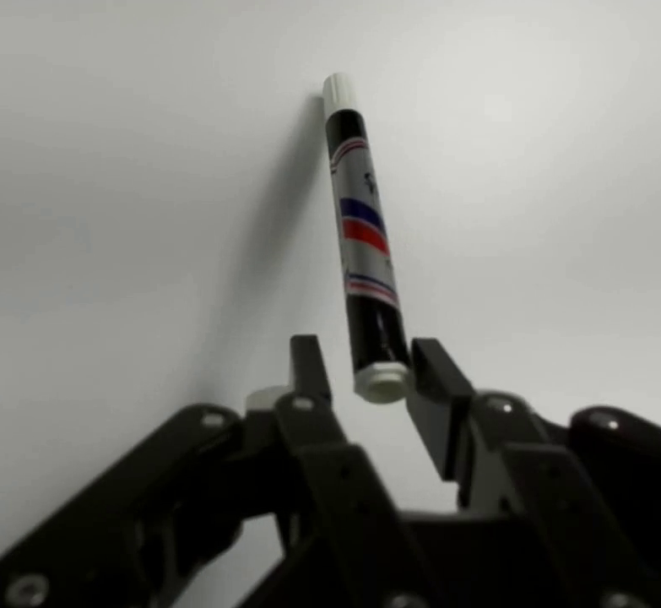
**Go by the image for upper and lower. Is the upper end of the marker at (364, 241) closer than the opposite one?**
no

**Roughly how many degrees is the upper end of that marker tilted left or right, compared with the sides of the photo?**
left by 8 degrees

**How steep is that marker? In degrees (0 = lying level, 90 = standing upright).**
31 degrees

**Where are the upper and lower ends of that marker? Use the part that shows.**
(341, 72) and (386, 403)

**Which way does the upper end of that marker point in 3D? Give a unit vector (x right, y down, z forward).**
[-0.06, -0.77, 0.64]

